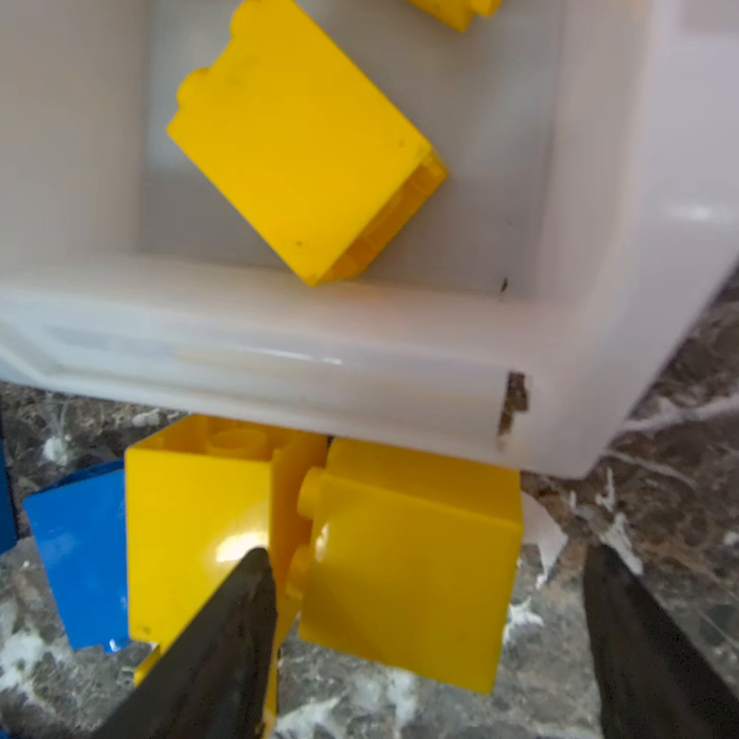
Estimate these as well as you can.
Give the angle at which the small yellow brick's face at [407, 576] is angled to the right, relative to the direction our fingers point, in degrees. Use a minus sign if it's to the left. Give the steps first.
Normal (right, down, forward): x=-0.26, y=0.23, z=-0.94
Fingers: x=0.08, y=-0.58, z=0.81
Result: -10
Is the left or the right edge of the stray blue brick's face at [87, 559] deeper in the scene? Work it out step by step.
Normal (right, down, forward): x=-0.27, y=0.23, z=-0.93
Result: left
